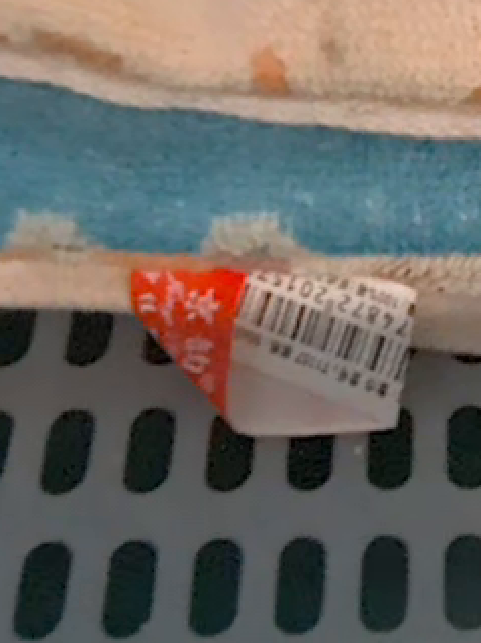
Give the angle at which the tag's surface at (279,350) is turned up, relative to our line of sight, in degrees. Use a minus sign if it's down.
-34
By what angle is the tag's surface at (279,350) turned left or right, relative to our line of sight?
6° left
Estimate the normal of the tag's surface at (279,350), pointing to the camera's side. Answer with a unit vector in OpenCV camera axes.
[-0.11, 0.55, -0.83]
